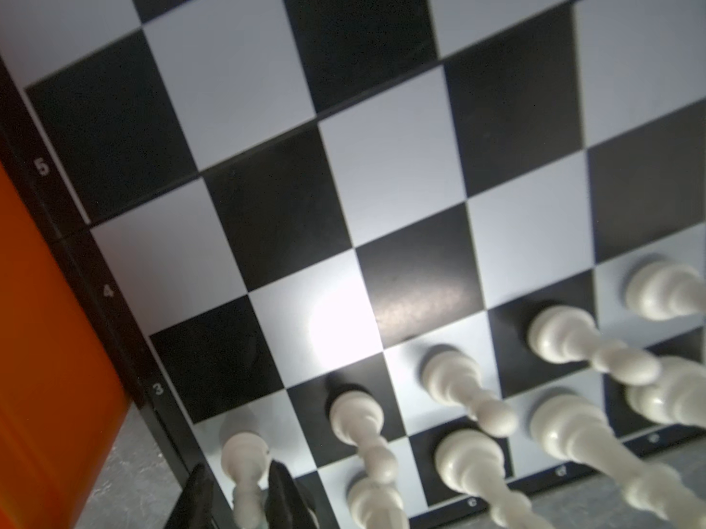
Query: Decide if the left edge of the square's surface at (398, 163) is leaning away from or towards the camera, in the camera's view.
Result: towards
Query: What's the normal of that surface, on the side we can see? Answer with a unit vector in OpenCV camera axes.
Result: (0.34, 0.22, -0.91)
